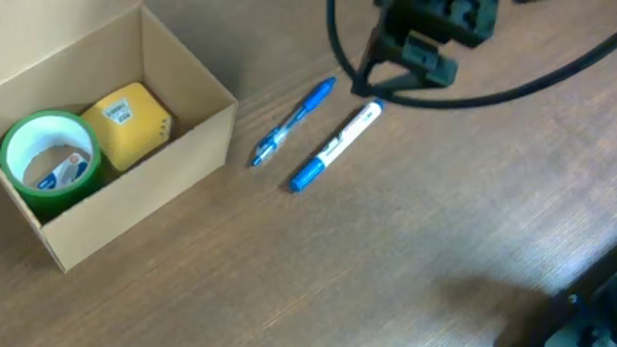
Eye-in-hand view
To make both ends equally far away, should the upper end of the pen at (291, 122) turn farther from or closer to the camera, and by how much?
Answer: Turn it 35 degrees closer to the camera.
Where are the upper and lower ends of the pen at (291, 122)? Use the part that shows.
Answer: (335, 77) and (250, 163)
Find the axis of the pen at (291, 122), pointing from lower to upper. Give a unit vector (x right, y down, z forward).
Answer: x=0.57, y=-0.63, z=0.52
